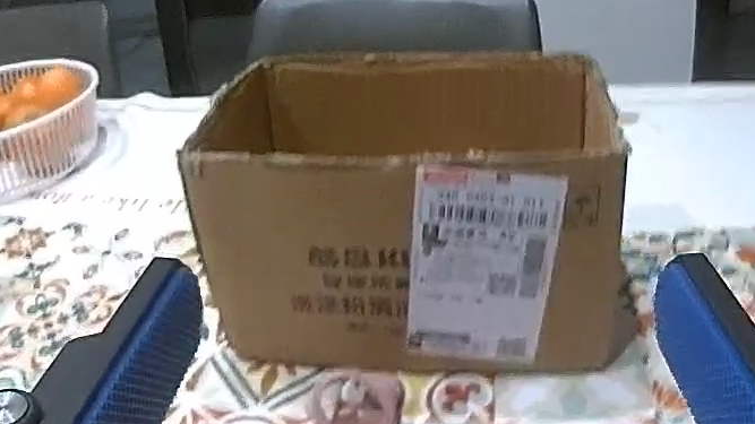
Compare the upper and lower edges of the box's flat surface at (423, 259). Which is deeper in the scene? The lower edge.
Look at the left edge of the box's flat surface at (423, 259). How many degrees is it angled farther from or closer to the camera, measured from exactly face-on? 7° farther from the camera.
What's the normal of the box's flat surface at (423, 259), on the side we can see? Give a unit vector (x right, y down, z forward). (-0.16, 0.55, -0.82)
